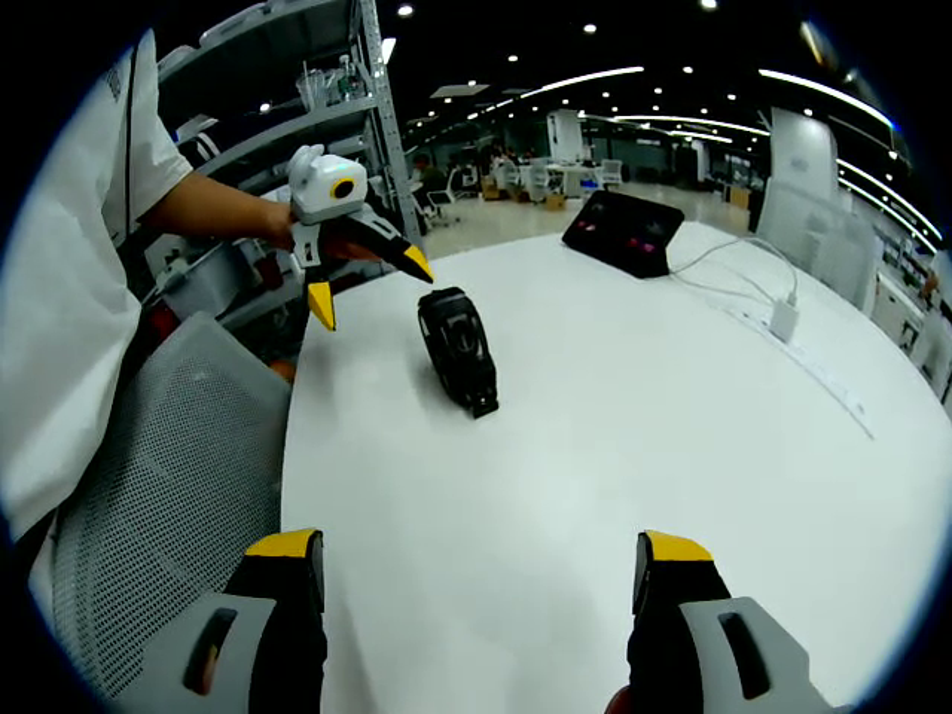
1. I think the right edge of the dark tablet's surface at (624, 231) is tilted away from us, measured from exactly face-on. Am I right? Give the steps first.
Normal (right, down, forward): (-0.81, -0.24, -0.53)
Result: Nope
